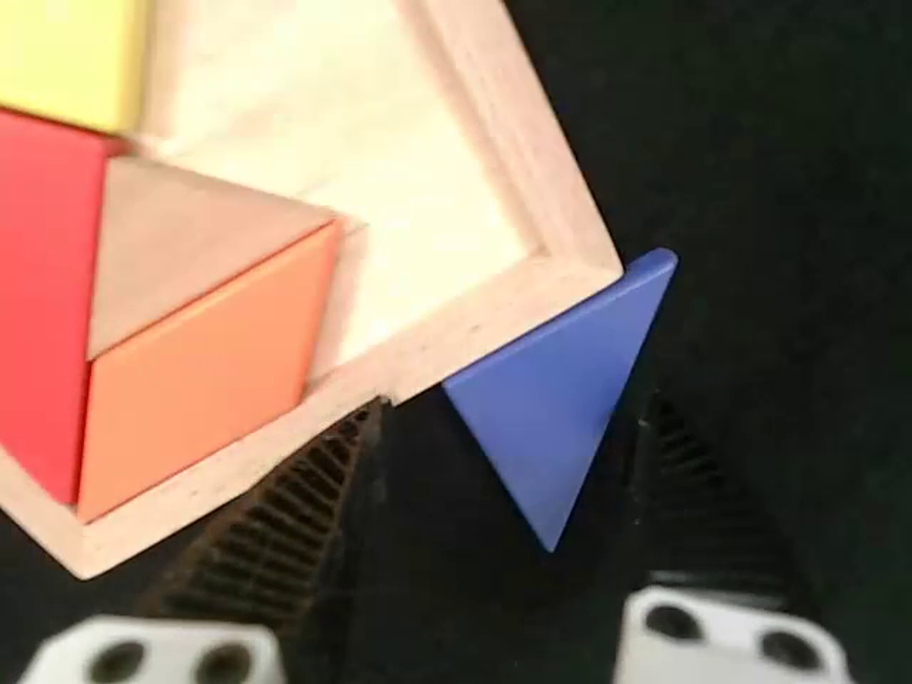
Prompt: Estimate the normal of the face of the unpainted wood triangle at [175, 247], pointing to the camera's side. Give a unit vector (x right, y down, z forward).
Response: (0.13, 0.32, -0.94)

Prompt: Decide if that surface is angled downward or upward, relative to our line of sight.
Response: Downward

